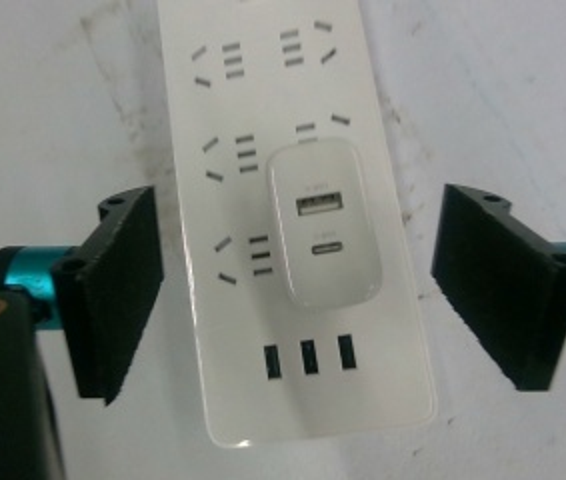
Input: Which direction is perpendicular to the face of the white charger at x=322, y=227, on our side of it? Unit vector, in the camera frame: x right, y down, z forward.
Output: (-0.10, -0.14, -0.99)
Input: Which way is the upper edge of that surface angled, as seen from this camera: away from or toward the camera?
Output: Away
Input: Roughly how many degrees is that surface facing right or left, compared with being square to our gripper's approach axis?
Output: 10 degrees left
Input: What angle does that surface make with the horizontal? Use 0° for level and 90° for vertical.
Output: 0 degrees
